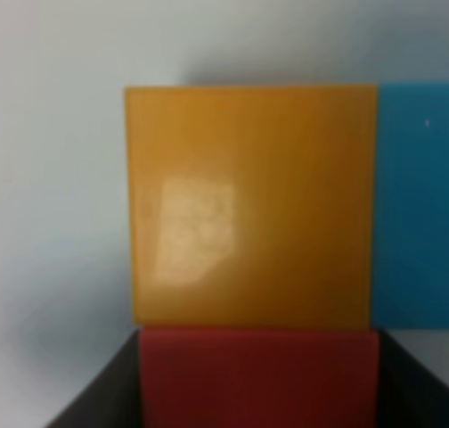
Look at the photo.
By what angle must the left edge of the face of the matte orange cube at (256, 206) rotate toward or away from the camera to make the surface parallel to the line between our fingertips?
turn it 4° toward the camera

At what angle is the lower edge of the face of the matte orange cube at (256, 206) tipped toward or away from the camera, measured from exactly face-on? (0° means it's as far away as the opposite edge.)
11° away from the camera

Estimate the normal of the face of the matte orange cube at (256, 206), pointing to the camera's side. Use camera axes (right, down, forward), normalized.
[-0.04, 0.20, -0.98]

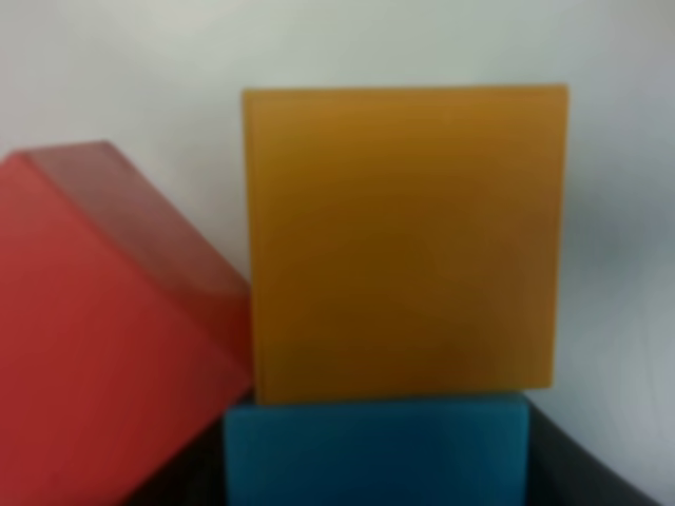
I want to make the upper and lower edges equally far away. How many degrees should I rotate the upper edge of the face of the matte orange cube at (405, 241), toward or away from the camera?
turn it 13° away from the camera

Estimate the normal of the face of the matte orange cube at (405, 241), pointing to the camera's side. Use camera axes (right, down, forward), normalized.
[0.13, 0.23, -0.96]

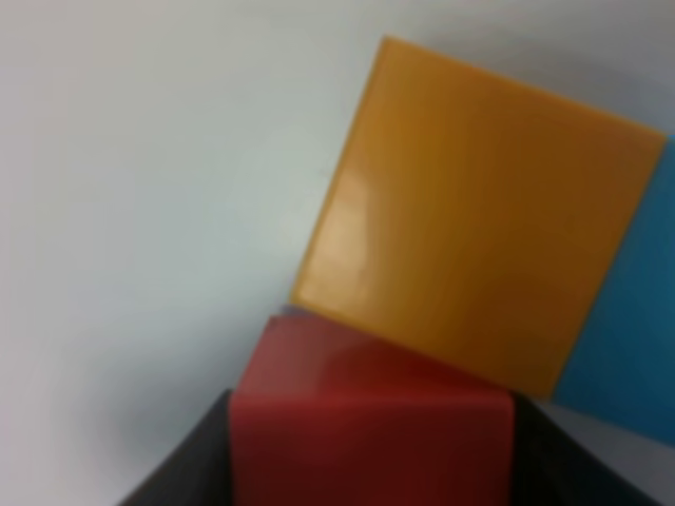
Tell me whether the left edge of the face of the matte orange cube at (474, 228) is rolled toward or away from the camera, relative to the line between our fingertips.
away from the camera

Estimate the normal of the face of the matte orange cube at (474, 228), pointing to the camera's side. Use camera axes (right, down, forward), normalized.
[-0.14, 0.11, -0.98]

